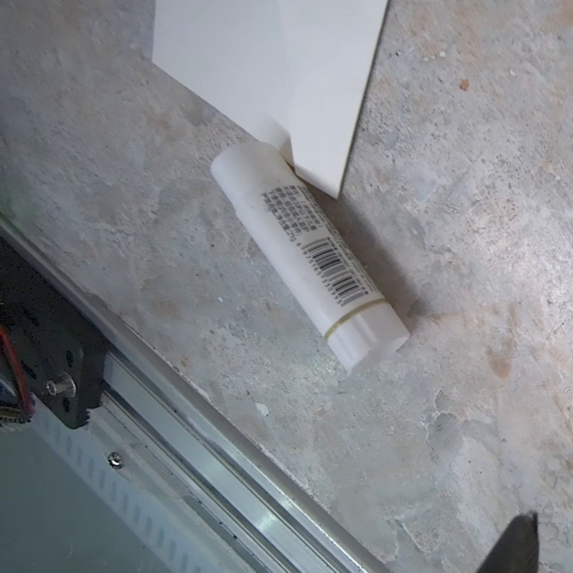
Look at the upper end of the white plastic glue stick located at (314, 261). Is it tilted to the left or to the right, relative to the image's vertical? To the left
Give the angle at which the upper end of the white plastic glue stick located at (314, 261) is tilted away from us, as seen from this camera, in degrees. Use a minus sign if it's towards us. 24
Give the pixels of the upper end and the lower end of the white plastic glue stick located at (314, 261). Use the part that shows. (238, 143) and (378, 362)
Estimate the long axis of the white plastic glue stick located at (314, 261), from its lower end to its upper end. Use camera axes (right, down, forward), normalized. x=-0.44, y=-0.81, z=0.38
